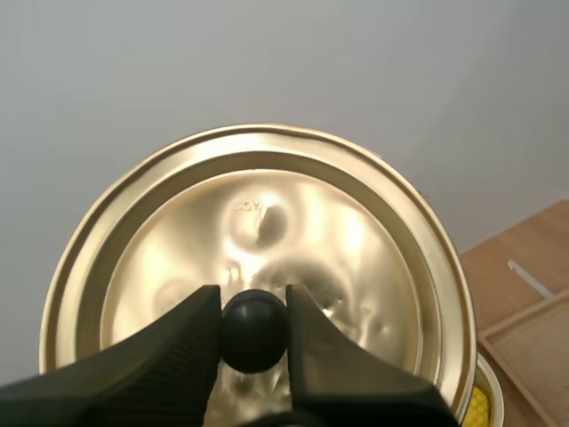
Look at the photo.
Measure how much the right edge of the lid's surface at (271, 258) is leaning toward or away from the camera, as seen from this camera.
5° toward
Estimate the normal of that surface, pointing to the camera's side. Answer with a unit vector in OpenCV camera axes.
(-0.05, -0.19, -0.98)
